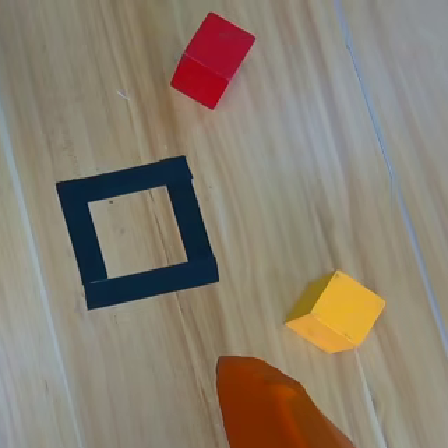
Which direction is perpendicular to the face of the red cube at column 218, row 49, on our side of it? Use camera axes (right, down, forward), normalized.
x=0.33, y=-0.31, z=-0.89
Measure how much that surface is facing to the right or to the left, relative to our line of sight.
to the right by 21 deg
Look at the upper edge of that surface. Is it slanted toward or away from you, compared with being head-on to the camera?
away from me
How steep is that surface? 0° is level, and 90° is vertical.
1 deg
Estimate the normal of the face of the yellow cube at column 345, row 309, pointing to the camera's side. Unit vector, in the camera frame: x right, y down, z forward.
x=0.31, y=-0.32, z=-0.90
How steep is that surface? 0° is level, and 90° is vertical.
0 deg
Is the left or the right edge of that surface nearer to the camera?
the left edge
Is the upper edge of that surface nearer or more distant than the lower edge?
more distant
